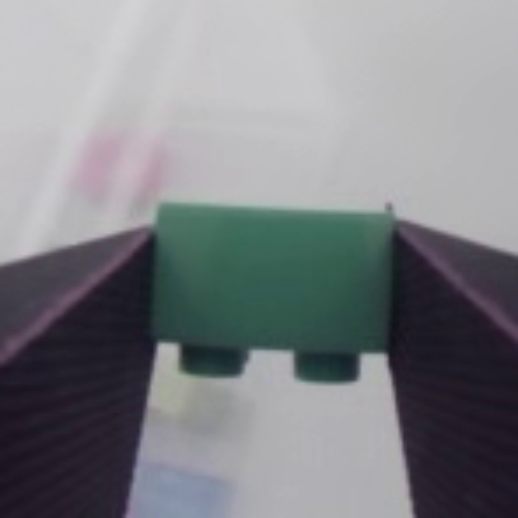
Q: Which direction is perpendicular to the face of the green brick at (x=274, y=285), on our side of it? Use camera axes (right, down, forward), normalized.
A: x=-0.04, y=0.03, z=-1.00
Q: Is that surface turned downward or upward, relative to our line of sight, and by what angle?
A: 4 degrees downward
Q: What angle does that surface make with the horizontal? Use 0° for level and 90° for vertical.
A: 31 degrees
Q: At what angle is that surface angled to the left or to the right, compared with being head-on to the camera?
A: 1 degree to the left
